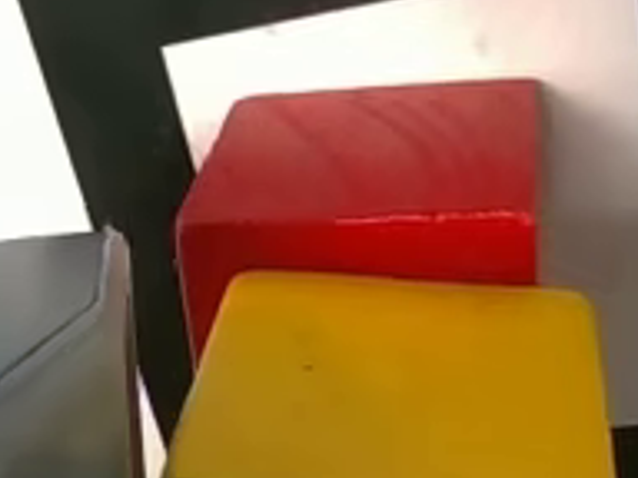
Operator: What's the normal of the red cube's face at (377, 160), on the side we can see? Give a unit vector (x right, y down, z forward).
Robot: [-0.10, -0.88, -0.46]
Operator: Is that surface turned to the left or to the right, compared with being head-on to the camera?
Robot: Left.
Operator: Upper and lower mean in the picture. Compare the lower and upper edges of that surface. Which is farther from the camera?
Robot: Upper.
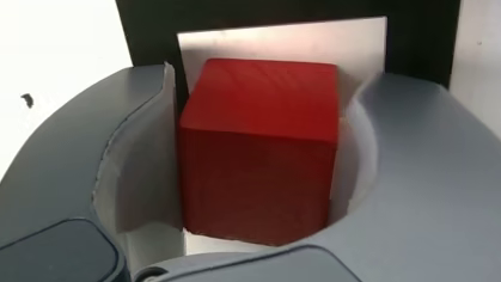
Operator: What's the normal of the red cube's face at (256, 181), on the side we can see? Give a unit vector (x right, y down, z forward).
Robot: [-0.12, 0.48, -0.87]
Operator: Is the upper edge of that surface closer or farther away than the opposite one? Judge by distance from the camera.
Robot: Closer.
